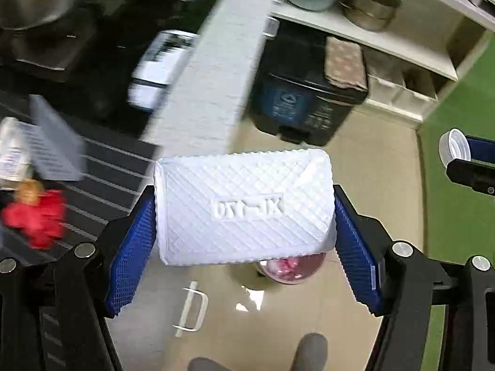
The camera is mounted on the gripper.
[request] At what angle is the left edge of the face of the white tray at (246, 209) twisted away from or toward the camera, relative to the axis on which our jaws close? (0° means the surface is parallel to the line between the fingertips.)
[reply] 2 deg toward
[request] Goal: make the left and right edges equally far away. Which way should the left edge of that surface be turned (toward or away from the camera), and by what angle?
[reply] turn it 3 deg away from the camera
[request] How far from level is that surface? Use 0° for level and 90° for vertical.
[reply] 19 deg
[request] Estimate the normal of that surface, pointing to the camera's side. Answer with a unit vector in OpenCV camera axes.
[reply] (0.06, -0.07, -1.00)
